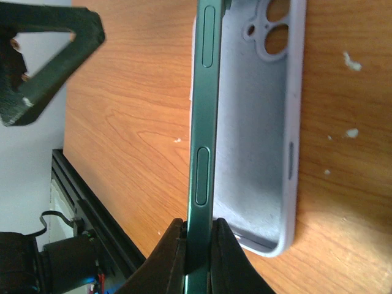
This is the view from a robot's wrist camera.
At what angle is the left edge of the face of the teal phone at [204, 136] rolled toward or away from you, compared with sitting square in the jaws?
away from me by 2°

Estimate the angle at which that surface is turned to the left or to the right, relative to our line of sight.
to the left by 1°

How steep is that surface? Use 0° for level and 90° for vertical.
45°

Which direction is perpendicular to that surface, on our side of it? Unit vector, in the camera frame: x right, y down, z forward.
x=-0.05, y=0.08, z=-1.00

